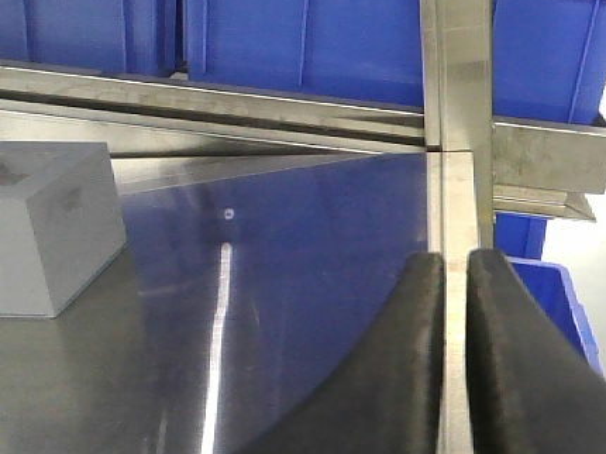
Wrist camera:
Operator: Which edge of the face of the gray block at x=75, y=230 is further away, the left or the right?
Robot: right
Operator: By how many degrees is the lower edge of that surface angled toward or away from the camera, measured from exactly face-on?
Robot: 0°
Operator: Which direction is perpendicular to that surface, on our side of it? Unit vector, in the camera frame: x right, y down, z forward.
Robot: x=0.96, y=-0.02, z=-0.27
